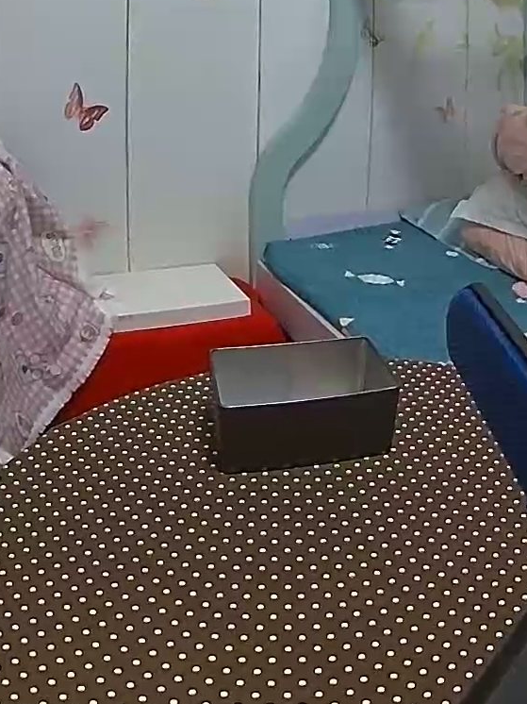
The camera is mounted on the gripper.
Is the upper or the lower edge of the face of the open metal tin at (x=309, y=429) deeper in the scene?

The lower edge.

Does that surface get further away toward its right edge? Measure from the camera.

Yes.

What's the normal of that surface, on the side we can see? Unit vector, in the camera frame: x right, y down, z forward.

x=0.17, y=0.48, z=-0.86

